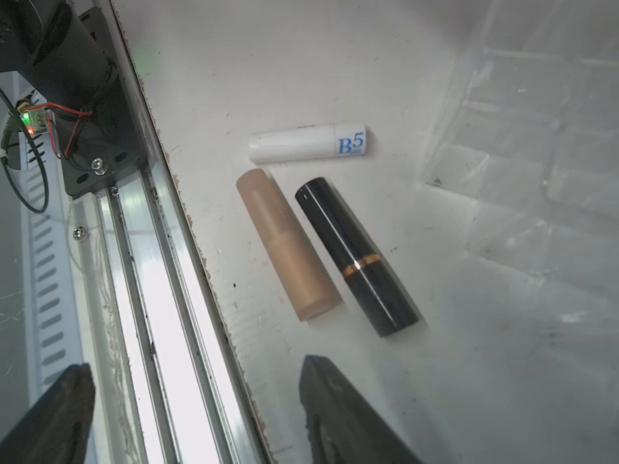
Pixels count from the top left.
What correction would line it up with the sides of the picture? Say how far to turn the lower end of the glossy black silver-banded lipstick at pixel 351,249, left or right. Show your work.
Ends: lower 402,329; upper 308,181
Result: turn it 32 deg left
